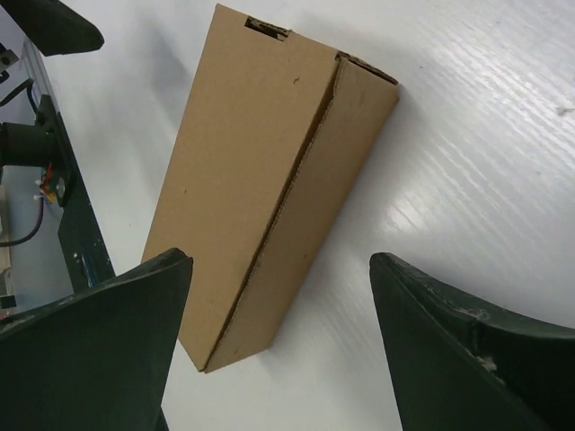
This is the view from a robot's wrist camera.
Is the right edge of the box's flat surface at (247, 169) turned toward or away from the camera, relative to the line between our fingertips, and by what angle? toward the camera by 42°
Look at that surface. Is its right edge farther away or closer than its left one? closer
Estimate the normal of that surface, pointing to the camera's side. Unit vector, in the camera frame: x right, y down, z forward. [-0.66, 0.05, -0.75]
